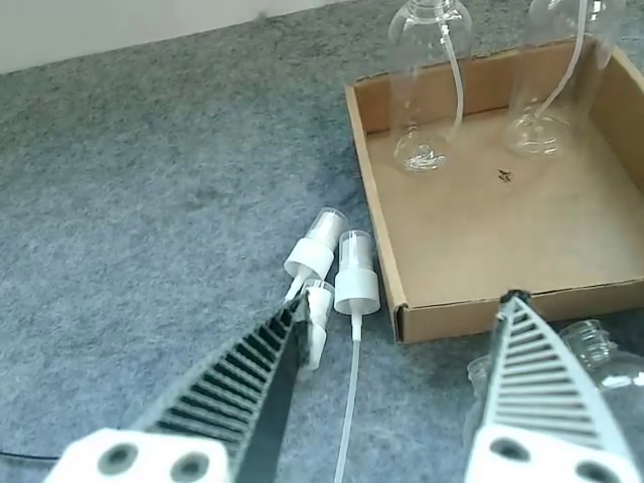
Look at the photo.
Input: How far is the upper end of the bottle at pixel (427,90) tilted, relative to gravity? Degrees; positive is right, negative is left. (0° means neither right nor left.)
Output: 3
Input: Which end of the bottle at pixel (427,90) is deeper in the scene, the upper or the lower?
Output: The lower end.
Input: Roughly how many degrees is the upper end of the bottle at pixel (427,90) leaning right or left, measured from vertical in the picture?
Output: Right by 6 degrees.
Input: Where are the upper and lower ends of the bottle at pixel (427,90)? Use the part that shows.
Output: (436,0) and (418,171)
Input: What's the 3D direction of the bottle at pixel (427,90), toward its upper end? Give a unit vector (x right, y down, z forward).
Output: (-0.13, -0.41, -0.90)
